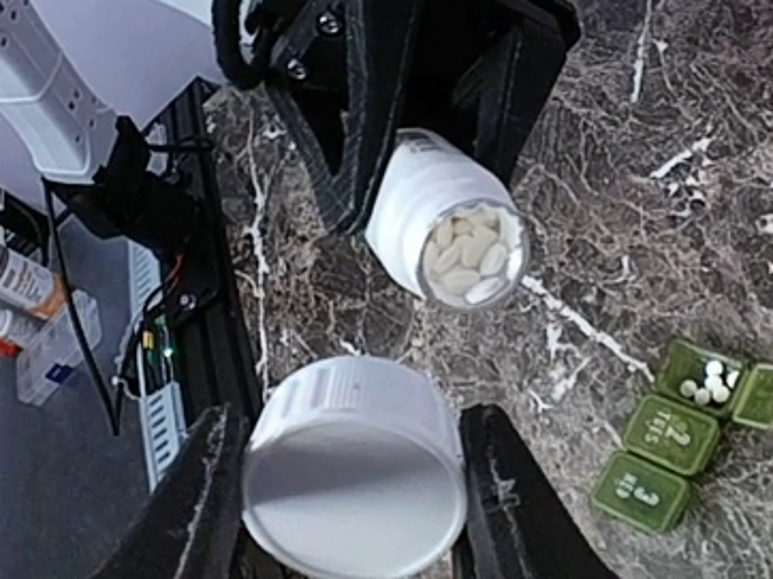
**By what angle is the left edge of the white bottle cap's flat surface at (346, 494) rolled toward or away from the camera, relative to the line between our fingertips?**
Away by 6 deg.

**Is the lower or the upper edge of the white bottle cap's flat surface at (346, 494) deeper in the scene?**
Lower.

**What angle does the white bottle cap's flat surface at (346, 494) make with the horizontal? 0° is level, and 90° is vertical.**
57 deg.

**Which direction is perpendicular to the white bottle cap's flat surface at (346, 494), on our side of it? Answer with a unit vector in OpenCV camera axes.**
x=-0.07, y=0.43, z=-0.90

